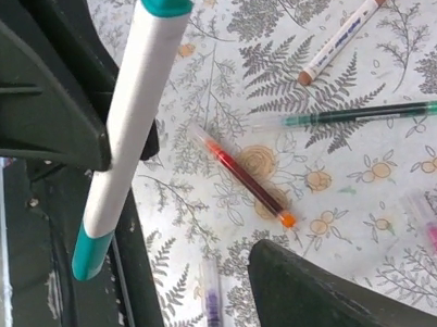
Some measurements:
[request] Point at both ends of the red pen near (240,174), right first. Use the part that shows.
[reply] (293,225) and (189,125)
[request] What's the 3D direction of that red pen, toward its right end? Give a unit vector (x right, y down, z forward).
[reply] (0.56, 0.57, -0.60)
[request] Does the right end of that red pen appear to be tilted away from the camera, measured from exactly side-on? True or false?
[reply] false
